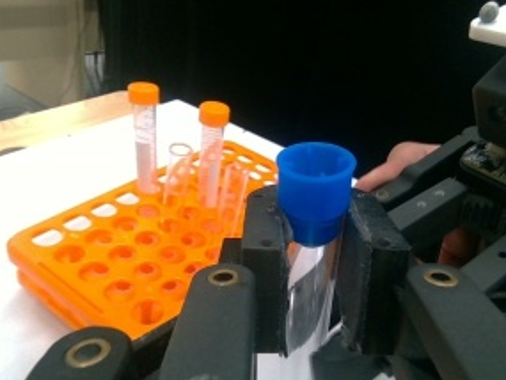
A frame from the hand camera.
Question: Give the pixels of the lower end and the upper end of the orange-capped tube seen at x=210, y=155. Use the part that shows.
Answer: x=206, y=206 and x=214, y=102

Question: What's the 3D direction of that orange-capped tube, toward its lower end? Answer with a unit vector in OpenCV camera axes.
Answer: (-0.13, 0.82, 0.55)

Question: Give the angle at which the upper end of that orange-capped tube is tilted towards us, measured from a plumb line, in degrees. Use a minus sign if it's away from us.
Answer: 1

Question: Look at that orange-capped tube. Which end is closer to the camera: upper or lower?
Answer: the upper end

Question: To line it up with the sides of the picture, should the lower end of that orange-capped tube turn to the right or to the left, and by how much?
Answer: turn it 4 degrees to the right

